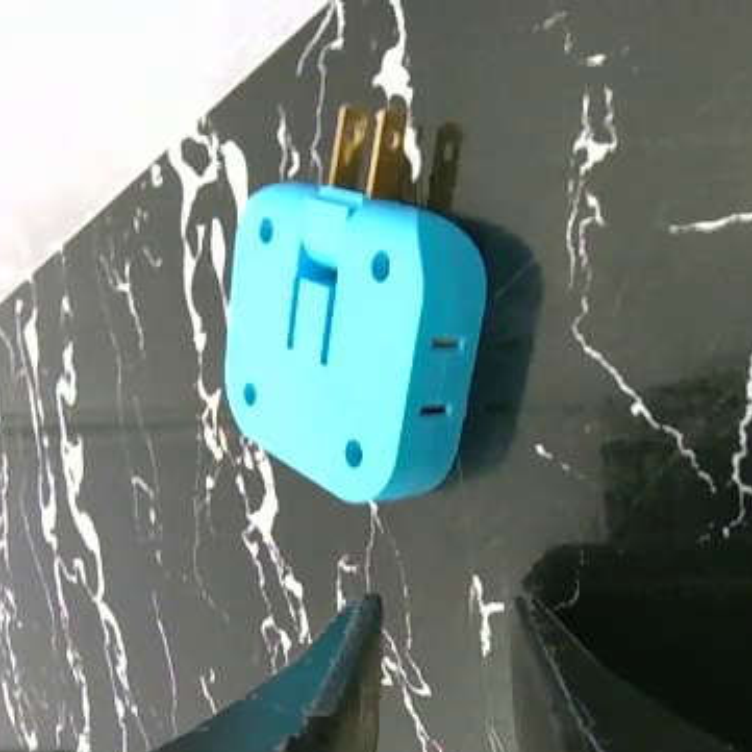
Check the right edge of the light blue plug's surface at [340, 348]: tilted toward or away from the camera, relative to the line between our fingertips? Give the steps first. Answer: Normal (right, down, forward): (-0.78, 0.02, -0.62)
Line between the fingertips: (1.00, -0.02, -0.10)
Result: Toward.
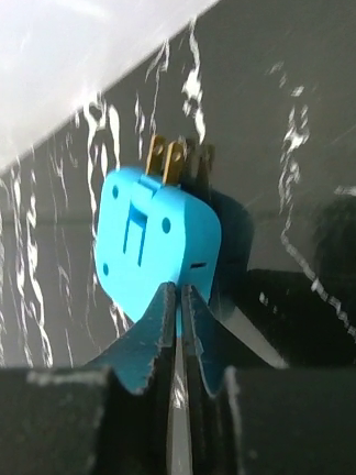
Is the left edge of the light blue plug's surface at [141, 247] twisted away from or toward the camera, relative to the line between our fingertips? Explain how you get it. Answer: Normal (right, down, forward): (-0.83, 0.05, -0.56)
Line between the fingertips: (1.00, -0.01, -0.02)
Result: Away.
